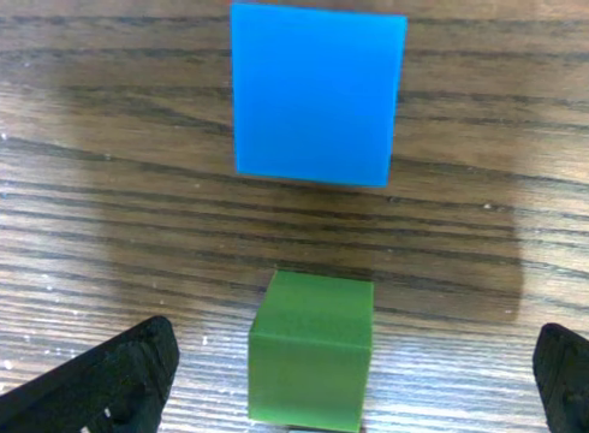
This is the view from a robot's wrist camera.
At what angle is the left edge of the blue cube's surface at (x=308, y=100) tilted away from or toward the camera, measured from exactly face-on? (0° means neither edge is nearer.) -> away by 8°
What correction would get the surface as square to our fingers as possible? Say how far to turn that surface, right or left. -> turn it left by 3°
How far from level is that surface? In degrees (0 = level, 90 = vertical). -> 5°
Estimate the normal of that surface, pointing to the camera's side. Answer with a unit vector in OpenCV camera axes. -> [-0.17, 0.30, -0.94]
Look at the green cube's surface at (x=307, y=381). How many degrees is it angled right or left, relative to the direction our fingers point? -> right by 2°
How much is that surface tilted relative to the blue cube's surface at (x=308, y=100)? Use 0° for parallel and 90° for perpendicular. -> 4°
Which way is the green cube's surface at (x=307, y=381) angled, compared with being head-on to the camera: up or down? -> down
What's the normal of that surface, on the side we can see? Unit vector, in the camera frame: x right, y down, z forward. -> [-0.18, 0.37, -0.91]
